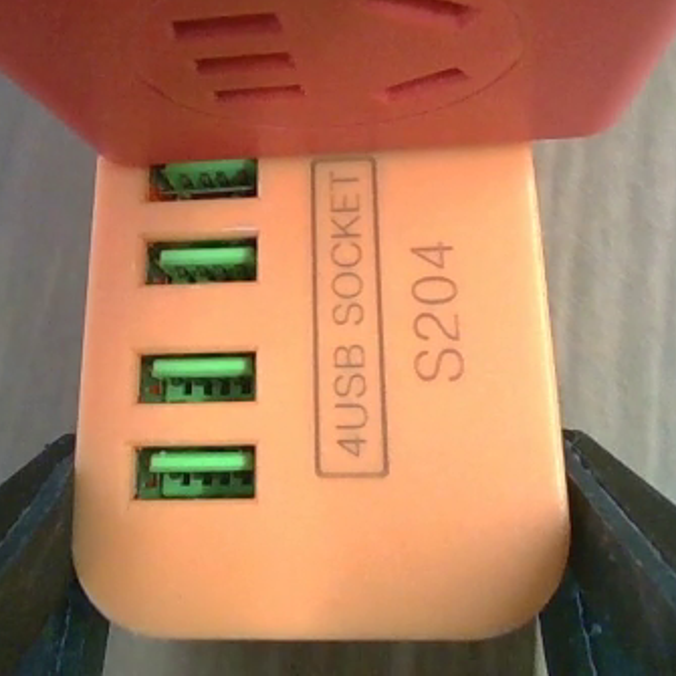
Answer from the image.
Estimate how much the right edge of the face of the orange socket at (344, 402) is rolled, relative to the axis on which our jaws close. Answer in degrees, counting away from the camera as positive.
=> -5
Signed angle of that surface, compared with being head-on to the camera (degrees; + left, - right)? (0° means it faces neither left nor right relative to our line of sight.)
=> 4
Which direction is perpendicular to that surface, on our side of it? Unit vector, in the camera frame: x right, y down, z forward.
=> x=-0.07, y=-0.07, z=-1.00
